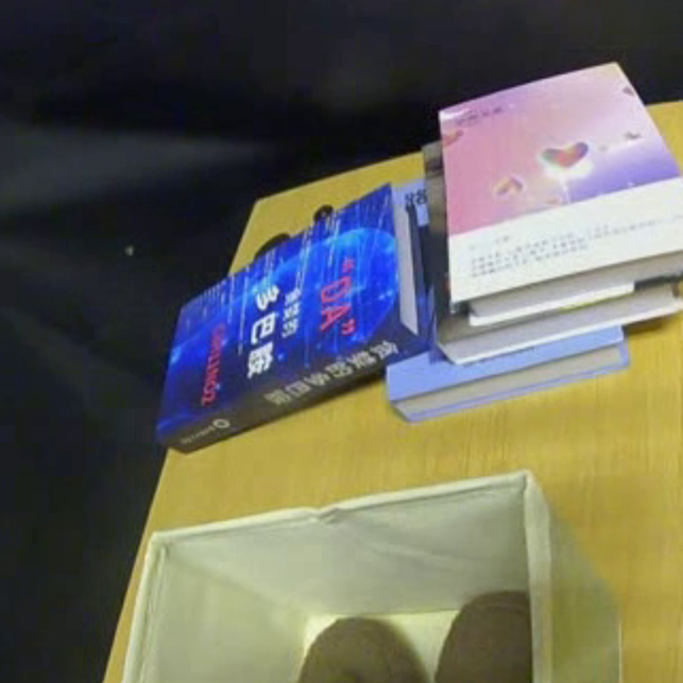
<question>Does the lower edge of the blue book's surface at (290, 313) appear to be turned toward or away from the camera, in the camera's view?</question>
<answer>toward the camera</answer>
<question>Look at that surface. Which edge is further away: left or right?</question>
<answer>the left edge</answer>
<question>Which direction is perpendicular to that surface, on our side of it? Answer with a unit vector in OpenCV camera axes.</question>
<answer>x=-0.66, y=-0.46, z=-0.60</answer>
